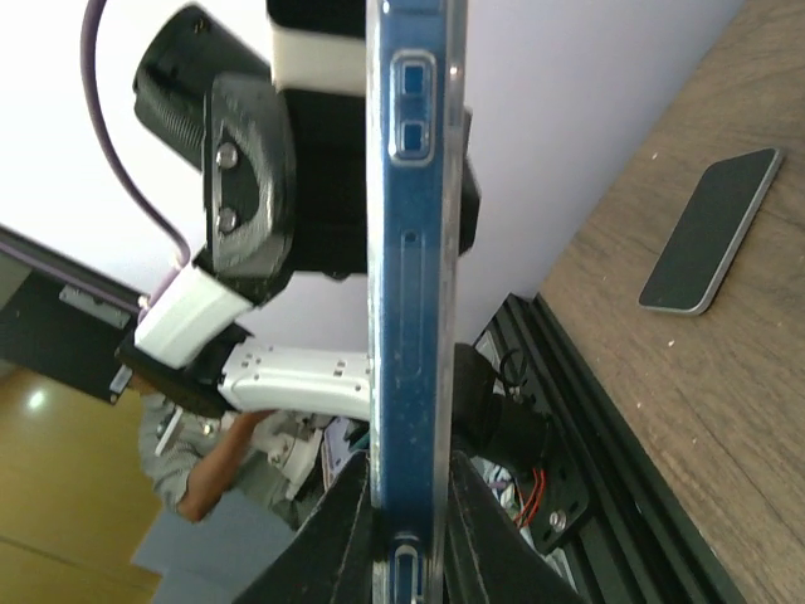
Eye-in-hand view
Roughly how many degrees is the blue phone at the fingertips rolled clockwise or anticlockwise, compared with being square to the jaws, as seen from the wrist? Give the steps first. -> Ends: upper [416, 0]; lower [405, 603]
Axis, lower to upper (right, down, forward): (0.01, -0.97, -0.26)
Fingers: (0.01, -0.42, 0.91)
Result: Clockwise by 1 deg.
